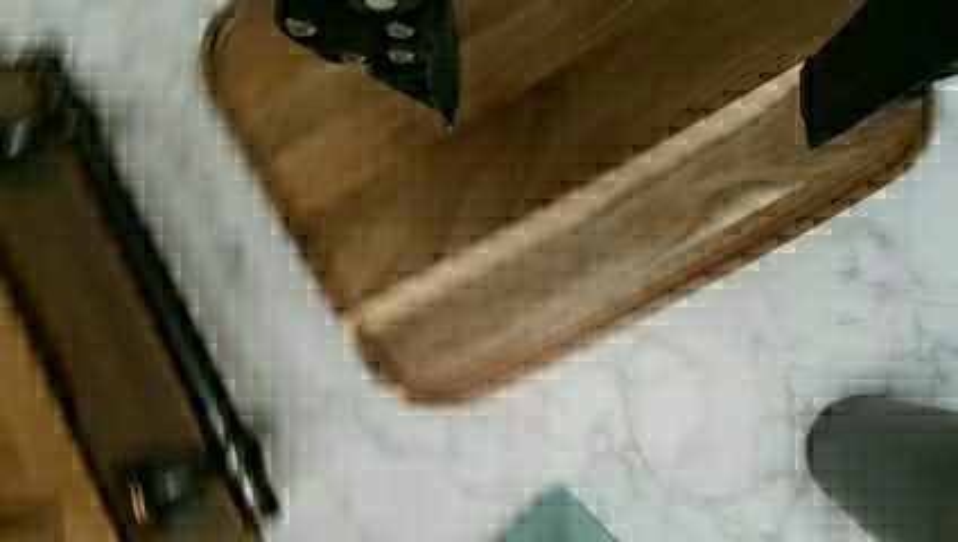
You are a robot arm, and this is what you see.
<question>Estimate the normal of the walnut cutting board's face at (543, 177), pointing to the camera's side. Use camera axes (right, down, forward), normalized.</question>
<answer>(-0.09, 0.00, -1.00)</answer>
